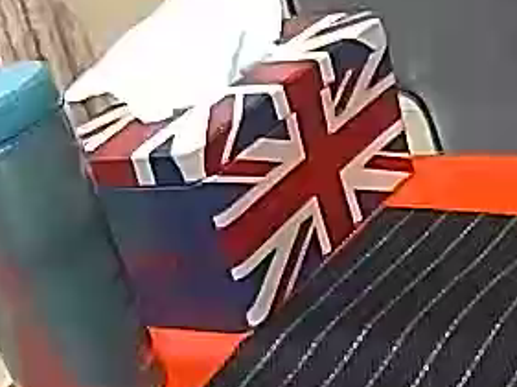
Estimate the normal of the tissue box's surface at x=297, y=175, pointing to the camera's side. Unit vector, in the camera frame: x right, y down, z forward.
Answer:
x=0.78, y=0.02, z=-0.62
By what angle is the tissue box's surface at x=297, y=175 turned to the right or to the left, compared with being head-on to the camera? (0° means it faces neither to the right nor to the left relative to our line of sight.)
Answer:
Right by 53°
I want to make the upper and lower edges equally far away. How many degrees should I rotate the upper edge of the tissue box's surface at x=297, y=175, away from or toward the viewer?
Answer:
Turn it away from the viewer by 2°
